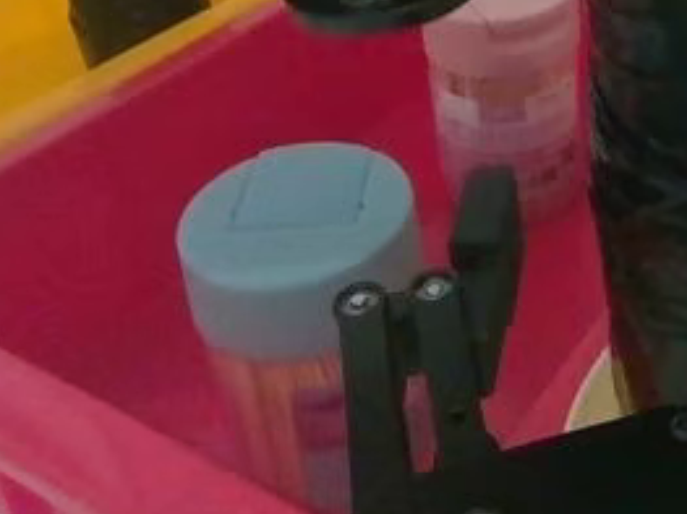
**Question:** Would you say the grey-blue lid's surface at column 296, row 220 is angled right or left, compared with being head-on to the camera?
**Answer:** Left

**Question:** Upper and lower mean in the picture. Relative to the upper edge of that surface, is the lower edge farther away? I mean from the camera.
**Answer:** No

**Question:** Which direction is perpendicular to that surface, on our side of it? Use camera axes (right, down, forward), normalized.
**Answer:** [-0.15, -0.70, -0.70]

